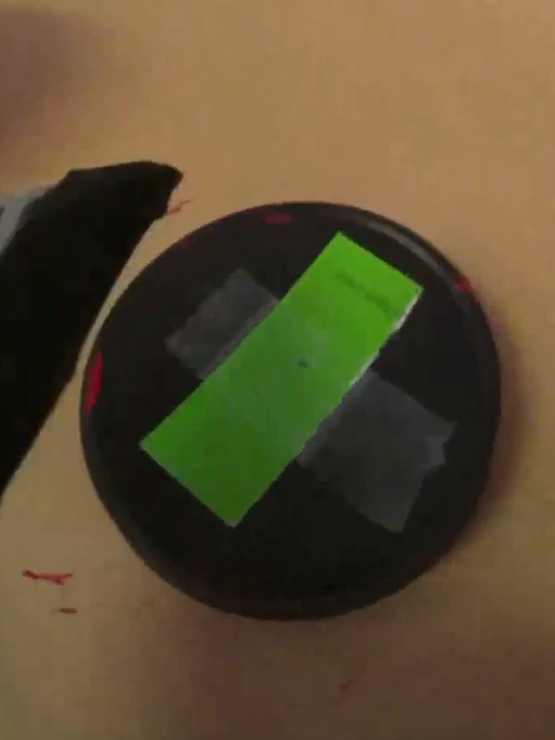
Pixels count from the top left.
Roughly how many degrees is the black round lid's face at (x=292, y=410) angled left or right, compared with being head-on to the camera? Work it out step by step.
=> Normal (right, down, forward): (-0.12, -0.41, -0.90)
Result: left by 7 degrees
